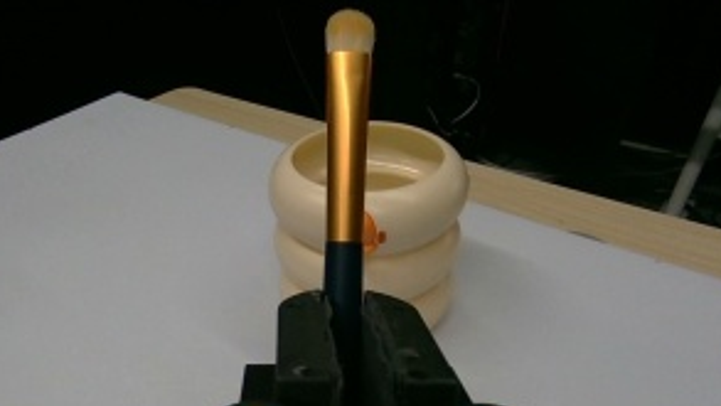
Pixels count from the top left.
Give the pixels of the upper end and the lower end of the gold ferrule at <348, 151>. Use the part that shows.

<352, 52> and <345, 241>

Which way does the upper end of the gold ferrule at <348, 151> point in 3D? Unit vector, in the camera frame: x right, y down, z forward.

(0.03, -1.00, 0.02)

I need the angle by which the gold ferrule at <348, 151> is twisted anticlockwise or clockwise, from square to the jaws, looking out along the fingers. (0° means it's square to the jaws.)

Clockwise by 1 deg

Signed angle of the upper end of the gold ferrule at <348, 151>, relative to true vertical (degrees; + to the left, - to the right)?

-4

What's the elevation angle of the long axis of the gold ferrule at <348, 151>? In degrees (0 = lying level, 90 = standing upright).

57 deg

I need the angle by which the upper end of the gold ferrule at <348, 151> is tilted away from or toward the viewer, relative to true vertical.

Away from the viewer by 33 deg

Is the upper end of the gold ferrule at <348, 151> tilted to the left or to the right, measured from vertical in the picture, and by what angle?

To the right by 2 deg

